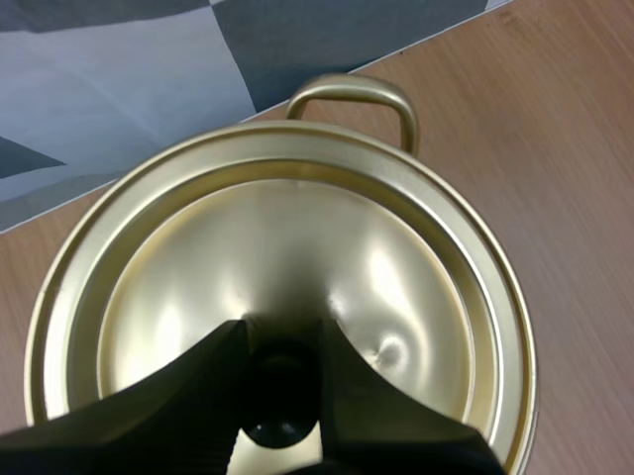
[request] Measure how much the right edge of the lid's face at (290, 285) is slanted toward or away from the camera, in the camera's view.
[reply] 4° toward
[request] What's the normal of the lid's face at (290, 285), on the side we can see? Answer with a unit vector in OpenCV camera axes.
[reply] (-0.01, -0.04, -1.00)
